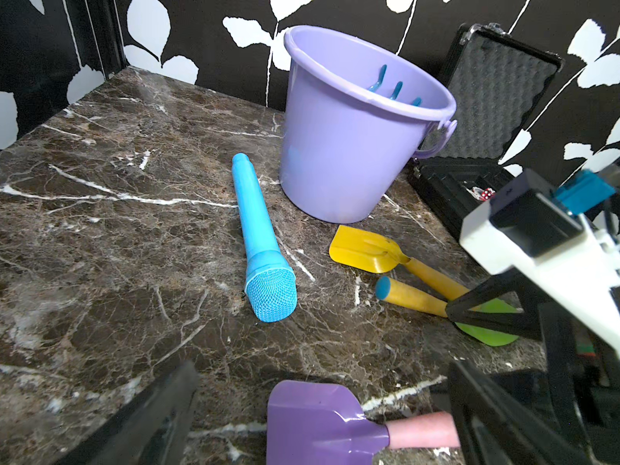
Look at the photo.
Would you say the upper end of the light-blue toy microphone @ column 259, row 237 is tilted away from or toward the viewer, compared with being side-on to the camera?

away

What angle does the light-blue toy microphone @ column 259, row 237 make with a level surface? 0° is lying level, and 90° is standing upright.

4 degrees

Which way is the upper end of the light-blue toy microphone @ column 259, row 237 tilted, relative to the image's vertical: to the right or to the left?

left

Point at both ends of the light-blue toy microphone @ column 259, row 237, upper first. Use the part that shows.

column 238, row 153 and column 280, row 319

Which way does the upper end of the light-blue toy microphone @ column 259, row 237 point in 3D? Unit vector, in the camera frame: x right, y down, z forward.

[-0.32, -0.70, 0.64]

